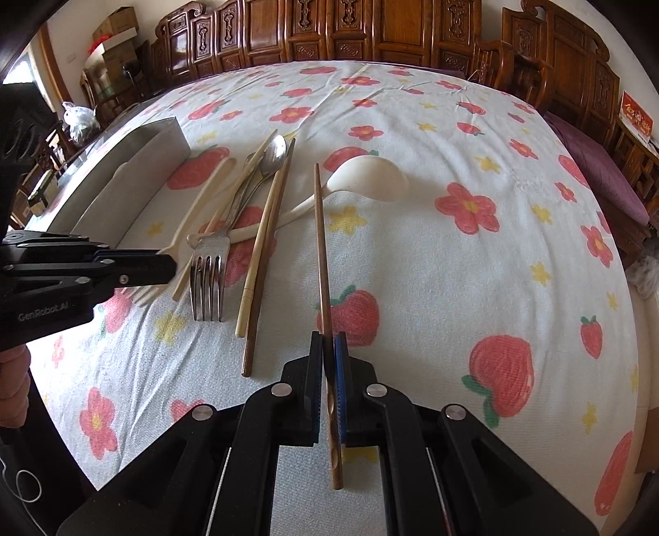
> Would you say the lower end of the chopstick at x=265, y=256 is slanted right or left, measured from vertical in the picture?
left
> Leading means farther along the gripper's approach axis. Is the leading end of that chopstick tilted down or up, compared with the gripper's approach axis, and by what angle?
up by 46°
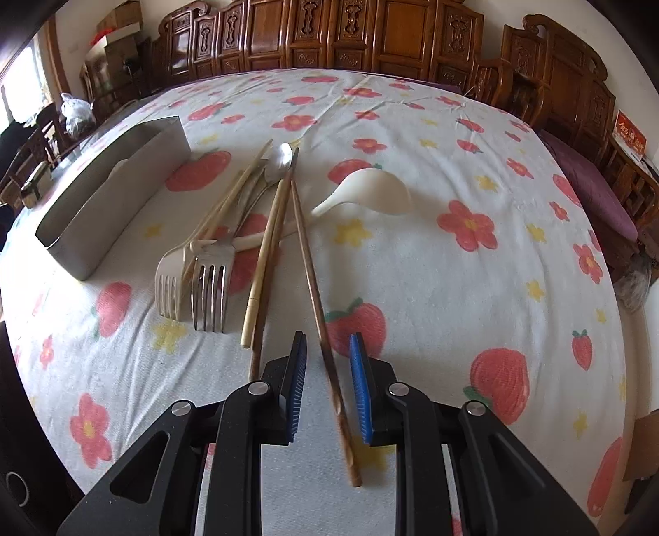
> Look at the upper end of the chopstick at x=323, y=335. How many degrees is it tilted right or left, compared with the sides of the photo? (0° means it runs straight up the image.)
left by 12°
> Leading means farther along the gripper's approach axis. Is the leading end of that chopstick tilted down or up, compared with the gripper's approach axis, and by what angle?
up by 43°
